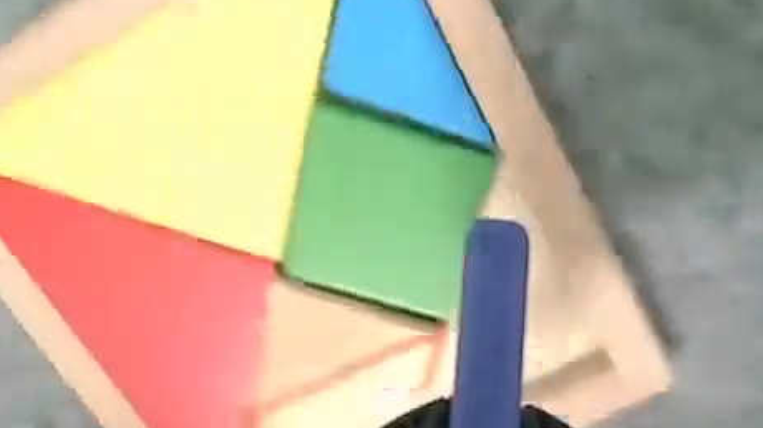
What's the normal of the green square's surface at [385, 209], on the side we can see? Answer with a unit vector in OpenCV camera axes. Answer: (-0.22, 0.27, -0.94)
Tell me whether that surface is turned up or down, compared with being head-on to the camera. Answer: down
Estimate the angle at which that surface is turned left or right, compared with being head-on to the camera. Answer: 13 degrees left
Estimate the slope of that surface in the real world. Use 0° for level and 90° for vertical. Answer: 3 degrees
